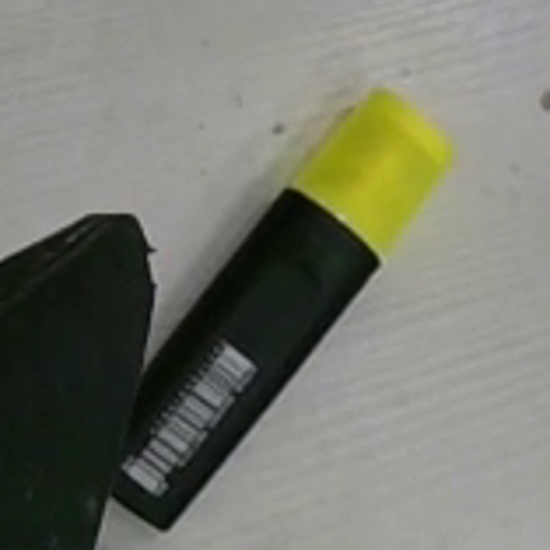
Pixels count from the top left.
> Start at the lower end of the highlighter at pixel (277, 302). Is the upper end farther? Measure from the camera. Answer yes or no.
Yes
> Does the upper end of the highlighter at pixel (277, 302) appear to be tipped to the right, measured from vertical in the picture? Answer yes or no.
Yes
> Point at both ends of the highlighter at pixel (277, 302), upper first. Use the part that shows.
(421, 113) and (123, 504)
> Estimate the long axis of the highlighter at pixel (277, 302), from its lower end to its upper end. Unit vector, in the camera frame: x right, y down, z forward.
(0.59, -0.78, 0.19)
